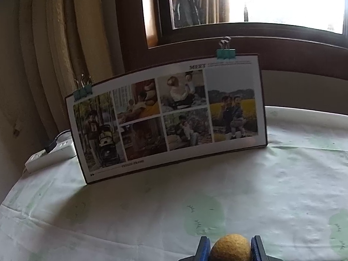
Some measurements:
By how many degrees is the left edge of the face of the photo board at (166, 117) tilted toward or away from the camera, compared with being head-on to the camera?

5° away

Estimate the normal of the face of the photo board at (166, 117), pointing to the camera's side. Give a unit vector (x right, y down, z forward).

x=-0.04, y=0.13, z=-0.99

